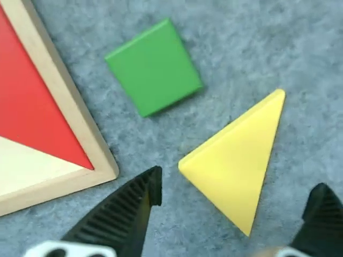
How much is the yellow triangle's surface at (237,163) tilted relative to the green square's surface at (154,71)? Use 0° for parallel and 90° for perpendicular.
3 degrees
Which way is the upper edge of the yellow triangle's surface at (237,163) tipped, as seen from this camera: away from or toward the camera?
toward the camera
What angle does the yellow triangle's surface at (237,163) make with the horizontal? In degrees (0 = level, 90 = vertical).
3 degrees
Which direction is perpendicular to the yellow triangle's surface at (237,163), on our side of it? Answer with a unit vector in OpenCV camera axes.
x=0.00, y=0.37, z=-0.93
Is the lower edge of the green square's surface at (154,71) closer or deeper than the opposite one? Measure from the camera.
deeper
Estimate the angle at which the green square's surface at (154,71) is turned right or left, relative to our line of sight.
7 degrees left
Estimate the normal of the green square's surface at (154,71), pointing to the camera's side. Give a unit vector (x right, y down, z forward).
x=-0.05, y=0.40, z=-0.92
